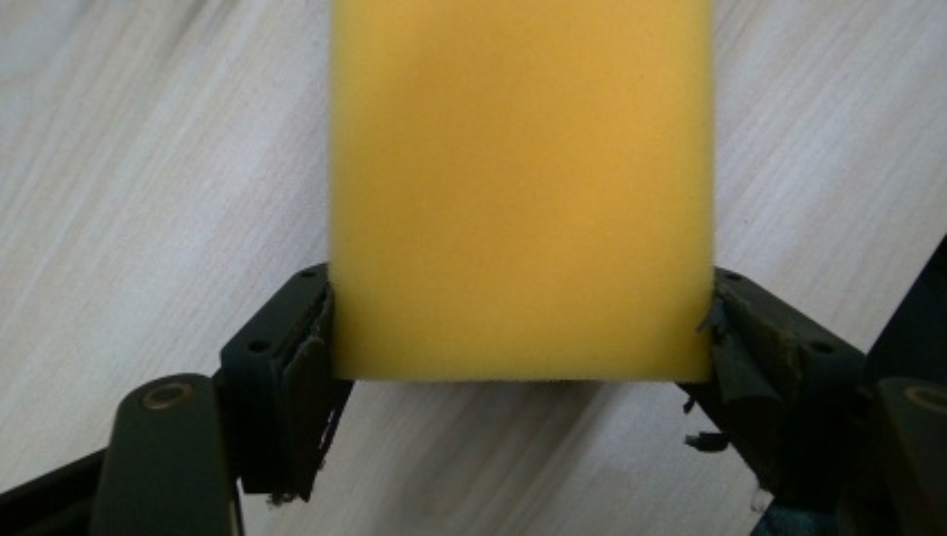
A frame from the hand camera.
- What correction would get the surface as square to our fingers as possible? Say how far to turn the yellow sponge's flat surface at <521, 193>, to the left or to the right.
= Turn it 2° right.
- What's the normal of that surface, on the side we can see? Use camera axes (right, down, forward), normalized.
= x=-0.03, y=0.02, z=-1.00
